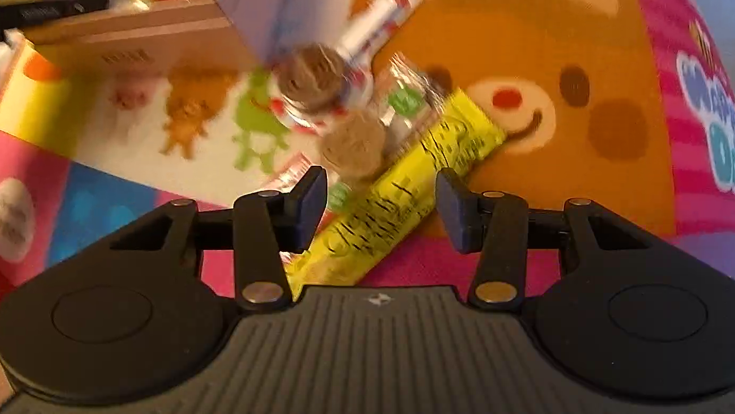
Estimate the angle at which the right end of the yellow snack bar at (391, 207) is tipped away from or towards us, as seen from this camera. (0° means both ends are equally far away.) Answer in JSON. {"direction": "away", "degrees": 3}
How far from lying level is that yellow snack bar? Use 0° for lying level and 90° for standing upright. 0 degrees
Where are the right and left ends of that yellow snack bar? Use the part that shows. (482, 110) and (294, 297)
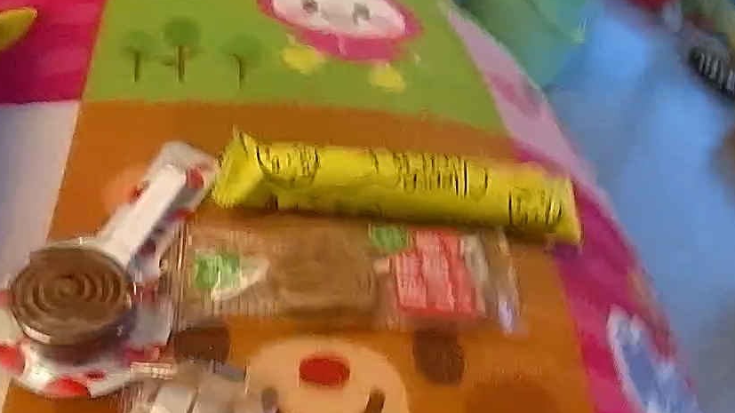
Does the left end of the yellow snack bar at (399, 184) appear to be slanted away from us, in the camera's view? Nope
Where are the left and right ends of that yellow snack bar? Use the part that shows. (212, 170) and (582, 211)
